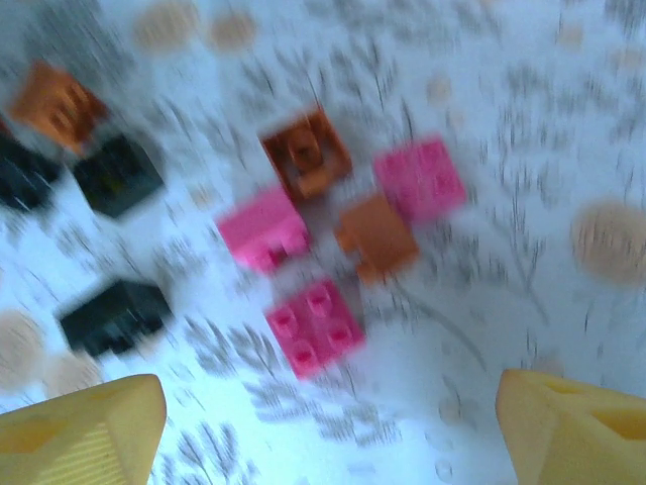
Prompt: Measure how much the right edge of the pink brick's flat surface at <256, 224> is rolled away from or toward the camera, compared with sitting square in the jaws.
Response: 8 deg toward.

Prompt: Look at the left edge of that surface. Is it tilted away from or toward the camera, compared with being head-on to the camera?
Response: Away.

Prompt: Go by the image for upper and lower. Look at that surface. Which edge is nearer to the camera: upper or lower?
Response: Lower.

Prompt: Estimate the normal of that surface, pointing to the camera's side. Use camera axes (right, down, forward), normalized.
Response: (-0.15, -0.23, -0.96)

